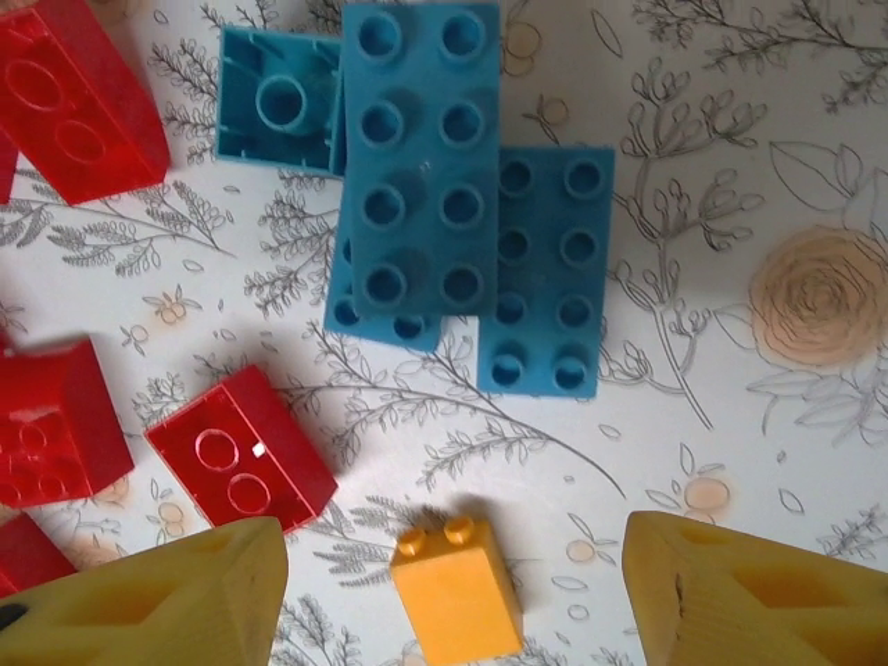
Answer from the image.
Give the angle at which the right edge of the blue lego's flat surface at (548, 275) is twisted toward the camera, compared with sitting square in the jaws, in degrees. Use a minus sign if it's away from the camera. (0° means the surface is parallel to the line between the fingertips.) 6
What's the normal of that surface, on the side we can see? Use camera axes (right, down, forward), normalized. x=-0.11, y=0.22, z=-0.97
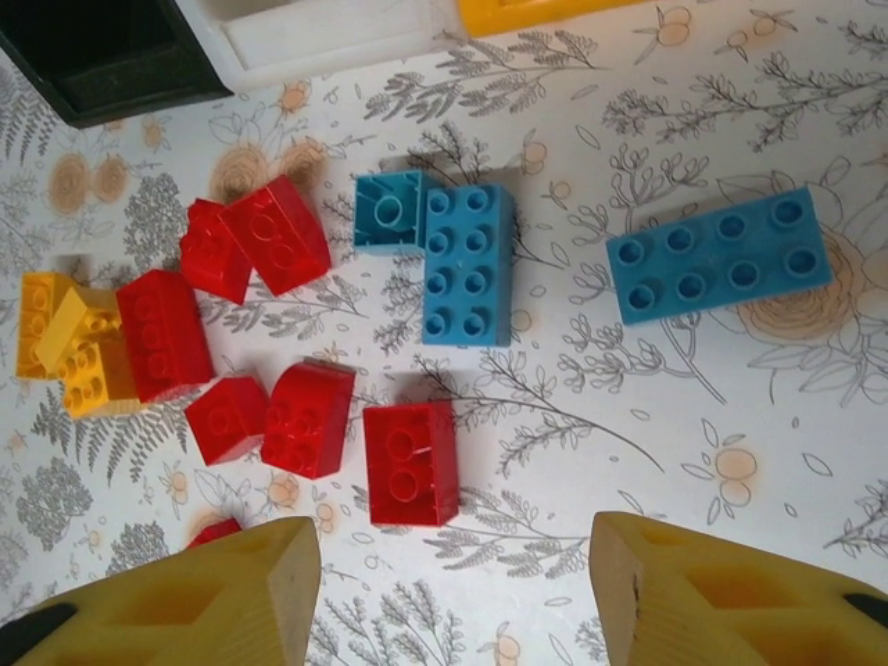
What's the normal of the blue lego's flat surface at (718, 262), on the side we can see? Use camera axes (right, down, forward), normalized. x=-0.44, y=-0.07, z=-0.90
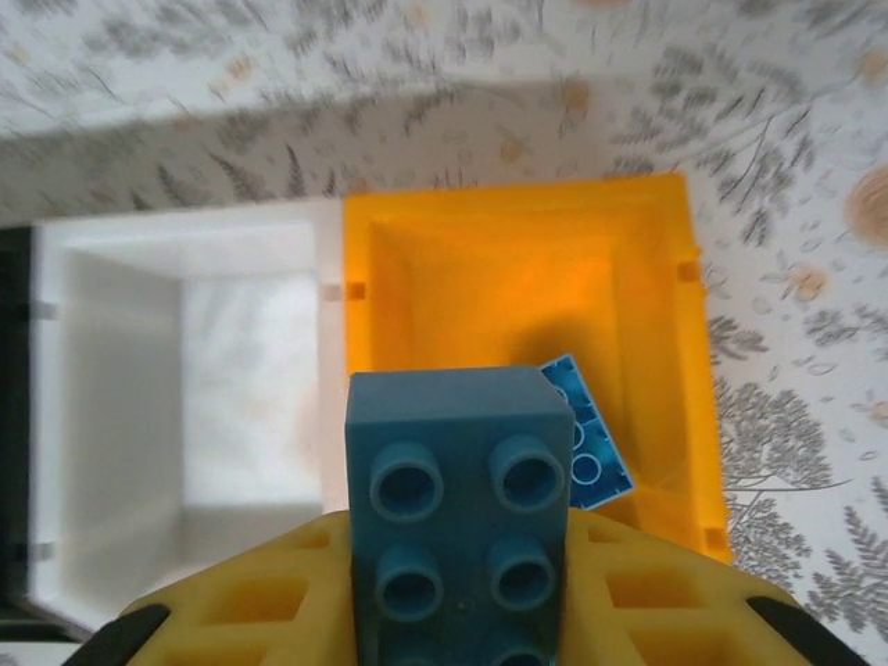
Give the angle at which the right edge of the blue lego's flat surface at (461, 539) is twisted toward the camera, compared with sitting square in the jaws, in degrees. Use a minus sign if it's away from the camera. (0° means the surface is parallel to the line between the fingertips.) -5
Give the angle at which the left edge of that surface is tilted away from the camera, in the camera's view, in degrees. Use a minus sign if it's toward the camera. -7
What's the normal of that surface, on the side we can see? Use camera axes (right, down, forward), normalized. x=0.08, y=0.18, z=-0.98
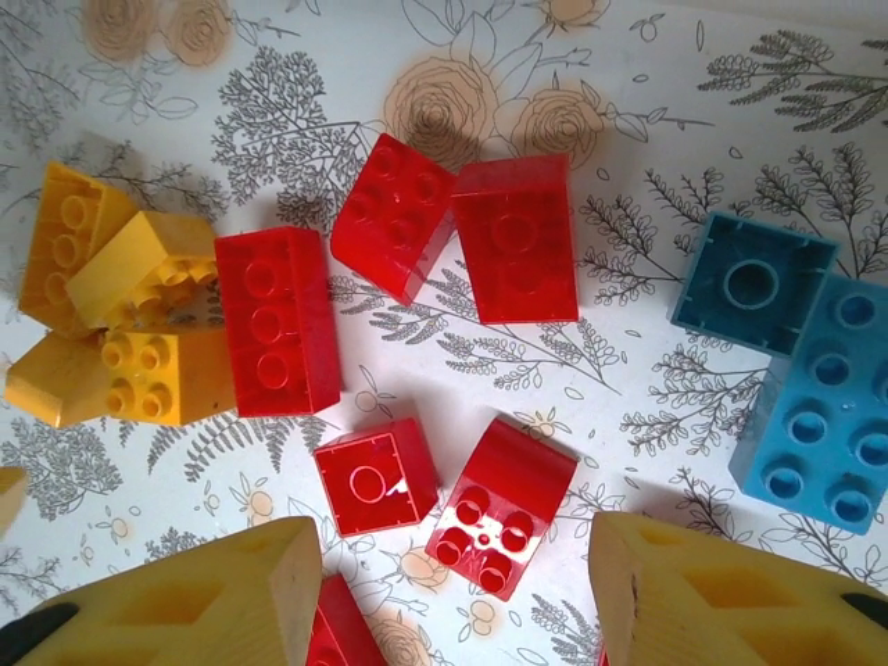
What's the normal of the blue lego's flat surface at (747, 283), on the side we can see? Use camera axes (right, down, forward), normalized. x=-0.24, y=0.04, z=-0.97
